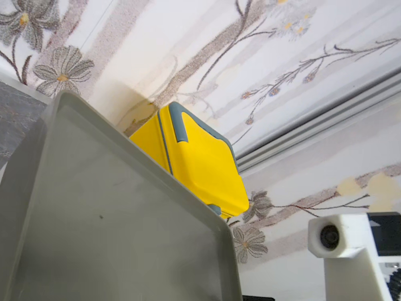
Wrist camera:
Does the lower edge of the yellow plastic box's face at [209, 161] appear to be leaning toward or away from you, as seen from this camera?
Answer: Toward
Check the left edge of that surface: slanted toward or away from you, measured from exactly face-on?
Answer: Toward
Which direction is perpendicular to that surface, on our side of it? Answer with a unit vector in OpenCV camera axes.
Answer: (0.83, -0.45, -0.34)
